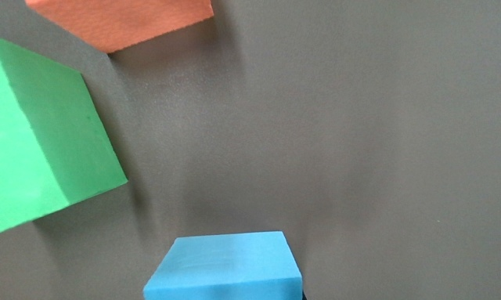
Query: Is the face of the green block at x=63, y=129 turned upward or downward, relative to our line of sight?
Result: Upward
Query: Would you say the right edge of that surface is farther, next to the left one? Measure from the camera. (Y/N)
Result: Y
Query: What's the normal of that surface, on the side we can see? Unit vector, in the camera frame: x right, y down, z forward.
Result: x=0.94, y=-0.35, z=0.02
